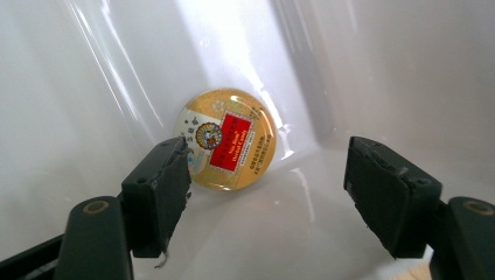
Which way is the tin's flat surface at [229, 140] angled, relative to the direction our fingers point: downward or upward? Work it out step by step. Normal (right, down, forward): [0.12, 0.14, -0.98]
Fingers: [-0.01, -0.31, 0.95]
Result: Up
